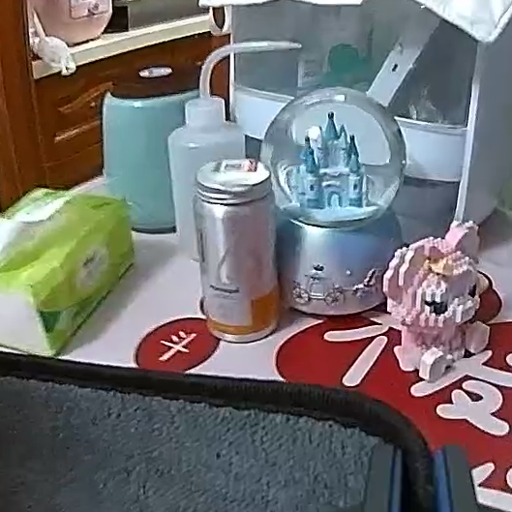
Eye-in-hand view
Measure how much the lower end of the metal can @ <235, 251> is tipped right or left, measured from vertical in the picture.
2 deg right.
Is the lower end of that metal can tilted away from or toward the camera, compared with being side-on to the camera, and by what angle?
27 deg away.
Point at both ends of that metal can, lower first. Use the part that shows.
<240, 342> and <234, 159>
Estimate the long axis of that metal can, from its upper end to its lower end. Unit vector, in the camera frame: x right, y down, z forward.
(0.02, 0.89, 0.45)
